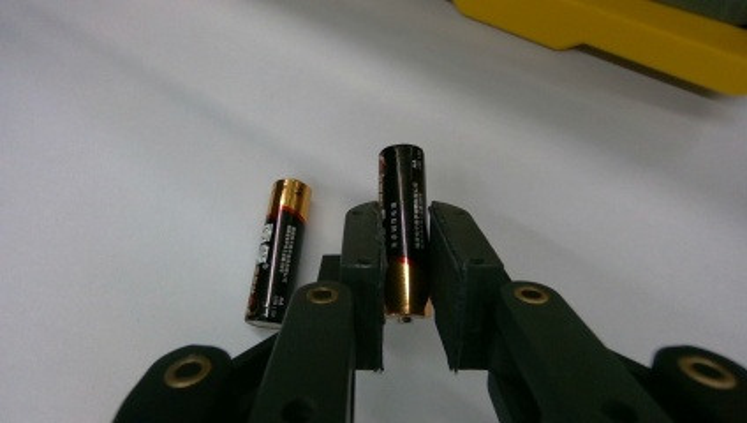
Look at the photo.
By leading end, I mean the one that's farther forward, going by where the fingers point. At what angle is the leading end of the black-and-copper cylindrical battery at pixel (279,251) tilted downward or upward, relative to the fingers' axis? Upward by 49°.
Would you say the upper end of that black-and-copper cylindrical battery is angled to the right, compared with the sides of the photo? Yes.
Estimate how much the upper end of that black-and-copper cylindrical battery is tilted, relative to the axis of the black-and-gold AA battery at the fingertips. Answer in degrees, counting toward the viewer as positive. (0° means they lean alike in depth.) 3
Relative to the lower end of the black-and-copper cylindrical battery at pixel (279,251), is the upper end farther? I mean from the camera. Yes.
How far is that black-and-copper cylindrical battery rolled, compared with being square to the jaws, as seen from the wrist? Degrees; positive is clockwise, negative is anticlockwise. 9
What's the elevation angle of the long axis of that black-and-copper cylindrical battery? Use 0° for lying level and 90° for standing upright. 1°.
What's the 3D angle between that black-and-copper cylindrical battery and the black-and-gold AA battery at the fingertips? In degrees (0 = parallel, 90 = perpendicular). 8°.
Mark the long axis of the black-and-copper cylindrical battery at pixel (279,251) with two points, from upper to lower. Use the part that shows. (295,179) and (262,326)
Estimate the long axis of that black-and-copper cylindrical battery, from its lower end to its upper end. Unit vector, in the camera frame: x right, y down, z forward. (0.12, -0.91, 0.40)
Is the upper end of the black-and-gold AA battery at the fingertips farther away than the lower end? Yes.
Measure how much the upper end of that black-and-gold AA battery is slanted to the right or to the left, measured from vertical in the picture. To the left by 3°.
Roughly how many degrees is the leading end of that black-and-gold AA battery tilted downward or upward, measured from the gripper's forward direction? Upward by 48°.
